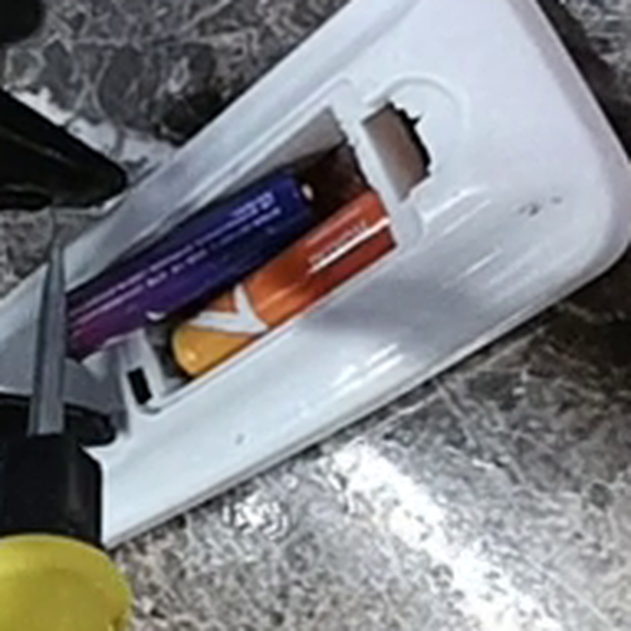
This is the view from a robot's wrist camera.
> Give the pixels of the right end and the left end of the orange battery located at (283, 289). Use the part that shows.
(390, 214) and (174, 361)
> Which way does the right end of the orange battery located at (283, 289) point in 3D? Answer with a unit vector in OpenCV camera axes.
[0.71, -0.45, -0.54]
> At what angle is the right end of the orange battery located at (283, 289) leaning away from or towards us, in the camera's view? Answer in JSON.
{"direction": "towards", "degrees": 34}
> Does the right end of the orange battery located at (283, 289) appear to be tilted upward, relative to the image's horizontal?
yes
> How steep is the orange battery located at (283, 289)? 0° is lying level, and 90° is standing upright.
3°
